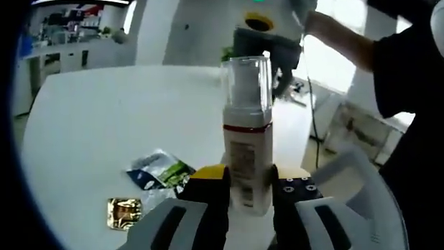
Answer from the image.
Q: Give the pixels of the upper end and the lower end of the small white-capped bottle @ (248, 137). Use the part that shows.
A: (245, 57) and (251, 216)
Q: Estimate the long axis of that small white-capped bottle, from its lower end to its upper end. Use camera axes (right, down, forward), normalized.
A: x=-0.08, y=-0.93, z=-0.36
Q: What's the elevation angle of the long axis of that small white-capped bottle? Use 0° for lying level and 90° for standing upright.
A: 72 degrees
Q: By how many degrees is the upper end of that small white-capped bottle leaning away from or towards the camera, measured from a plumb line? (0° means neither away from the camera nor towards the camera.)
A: away from the camera by 1 degree
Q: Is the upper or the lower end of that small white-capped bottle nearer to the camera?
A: the upper end
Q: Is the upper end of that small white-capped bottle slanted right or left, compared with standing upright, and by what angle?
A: left by 18 degrees
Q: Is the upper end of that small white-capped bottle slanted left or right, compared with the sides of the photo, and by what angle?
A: left by 2 degrees
